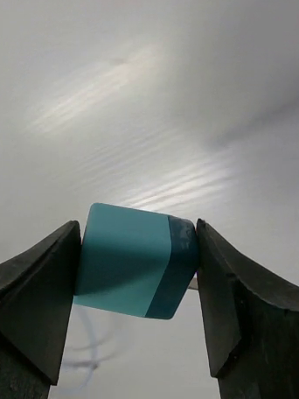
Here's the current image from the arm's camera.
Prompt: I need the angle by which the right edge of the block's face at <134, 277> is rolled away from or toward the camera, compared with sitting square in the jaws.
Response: 3 deg away

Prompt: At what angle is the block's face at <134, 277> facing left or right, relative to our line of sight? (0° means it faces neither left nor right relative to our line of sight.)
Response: 1 deg right

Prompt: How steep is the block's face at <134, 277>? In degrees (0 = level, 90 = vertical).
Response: 18 deg

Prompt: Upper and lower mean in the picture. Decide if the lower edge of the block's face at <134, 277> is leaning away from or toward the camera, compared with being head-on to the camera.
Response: Away

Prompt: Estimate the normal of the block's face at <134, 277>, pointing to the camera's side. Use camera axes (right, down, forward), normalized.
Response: (0.04, 0.50, -0.87)

